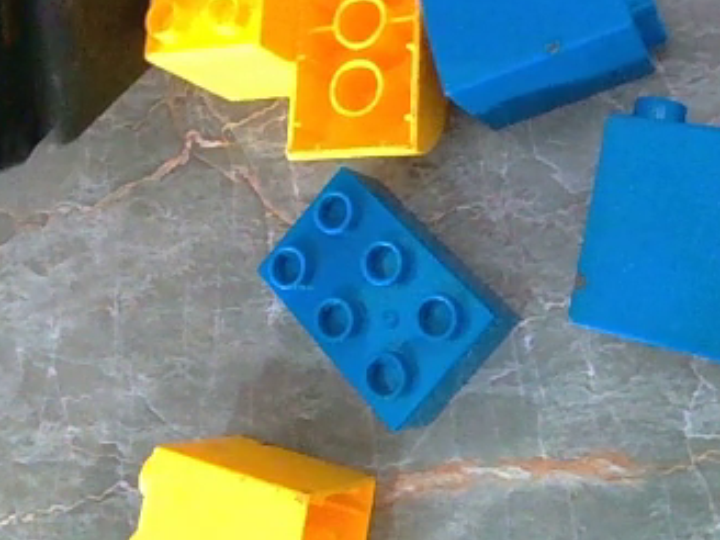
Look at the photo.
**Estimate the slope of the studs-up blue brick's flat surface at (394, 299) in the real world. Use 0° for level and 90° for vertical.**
2°

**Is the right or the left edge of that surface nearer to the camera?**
right

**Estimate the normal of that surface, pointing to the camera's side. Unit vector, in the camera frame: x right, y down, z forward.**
[-0.41, -0.09, -0.91]

